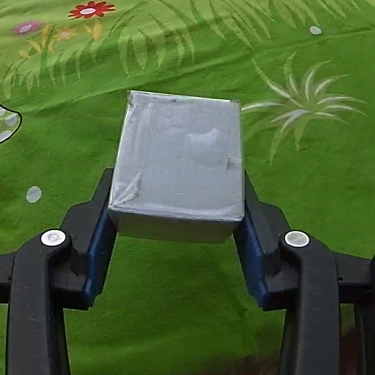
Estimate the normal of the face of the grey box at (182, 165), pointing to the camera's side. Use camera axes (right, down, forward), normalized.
(0.09, -0.37, -0.92)

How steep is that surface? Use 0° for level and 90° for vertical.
6°

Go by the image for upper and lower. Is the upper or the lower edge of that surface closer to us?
the lower edge

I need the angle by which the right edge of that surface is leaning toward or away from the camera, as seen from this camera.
away from the camera by 5°

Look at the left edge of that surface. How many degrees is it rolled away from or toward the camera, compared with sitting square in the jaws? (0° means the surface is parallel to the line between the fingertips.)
toward the camera by 2°

